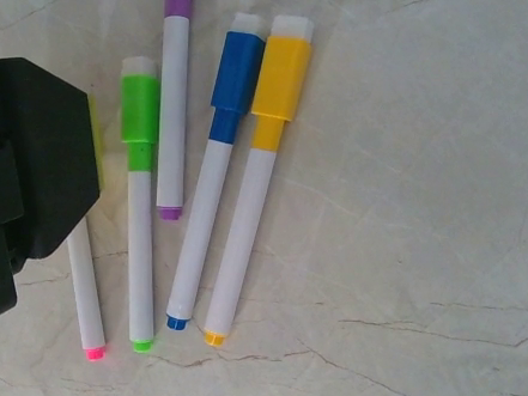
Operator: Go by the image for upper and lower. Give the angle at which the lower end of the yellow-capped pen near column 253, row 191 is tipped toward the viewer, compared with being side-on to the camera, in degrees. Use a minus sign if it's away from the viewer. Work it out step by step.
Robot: Ends: lower column 212, row 345; upper column 298, row 16
Axis, upper to lower (right, down, forward): [-0.24, 0.96, 0.13]
Result: -8
